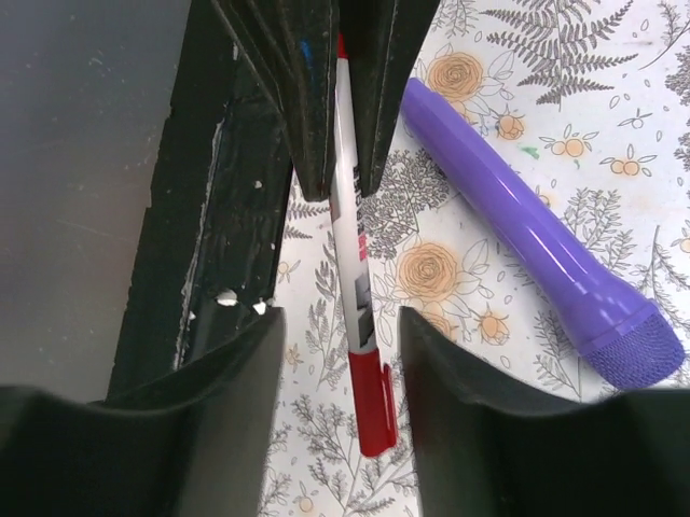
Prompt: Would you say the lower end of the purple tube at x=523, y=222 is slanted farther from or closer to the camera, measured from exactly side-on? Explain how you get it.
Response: Ends: lower x=662, y=379; upper x=402, y=87
Axis, upper to lower (right, down, forward): [0.51, 0.77, -0.38]
Result: closer to the camera

